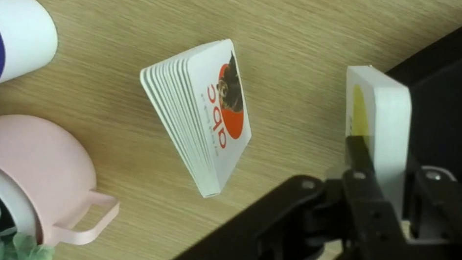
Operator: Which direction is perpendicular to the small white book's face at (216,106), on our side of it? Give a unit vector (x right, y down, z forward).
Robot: x=0.94, y=-0.10, z=-0.32
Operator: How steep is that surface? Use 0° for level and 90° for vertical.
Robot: 90°
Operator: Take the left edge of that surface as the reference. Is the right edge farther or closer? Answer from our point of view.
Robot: farther
